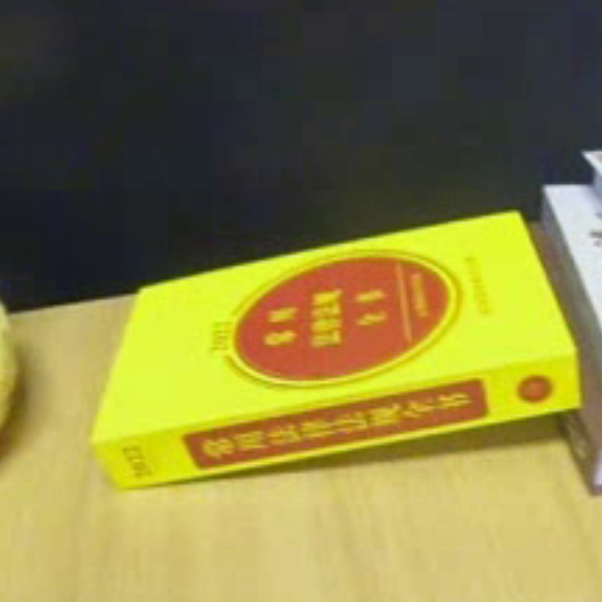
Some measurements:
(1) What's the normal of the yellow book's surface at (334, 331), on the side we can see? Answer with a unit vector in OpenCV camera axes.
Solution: (-0.24, -0.81, -0.53)
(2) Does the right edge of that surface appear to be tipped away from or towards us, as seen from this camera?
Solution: Towards us
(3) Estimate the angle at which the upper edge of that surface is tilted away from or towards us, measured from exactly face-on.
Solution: Away from us by 54 degrees
